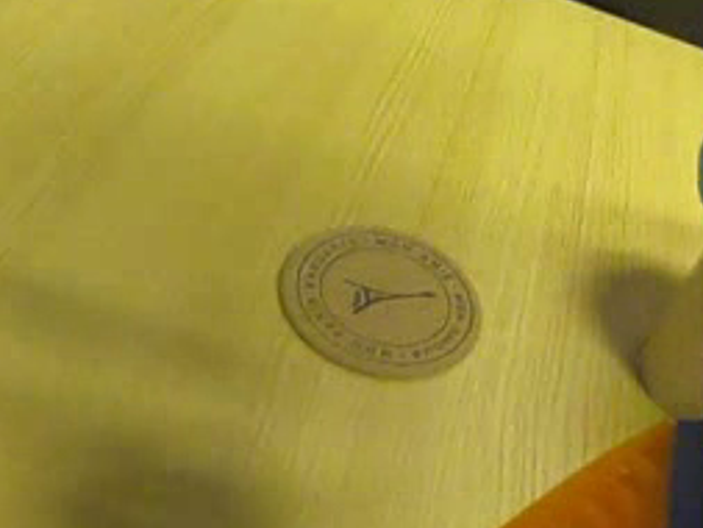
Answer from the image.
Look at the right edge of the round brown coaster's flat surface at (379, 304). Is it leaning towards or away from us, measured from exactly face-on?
Away
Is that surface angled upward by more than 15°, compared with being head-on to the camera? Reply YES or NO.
YES
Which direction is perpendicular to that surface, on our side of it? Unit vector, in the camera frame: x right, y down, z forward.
x=0.18, y=-0.63, z=-0.76
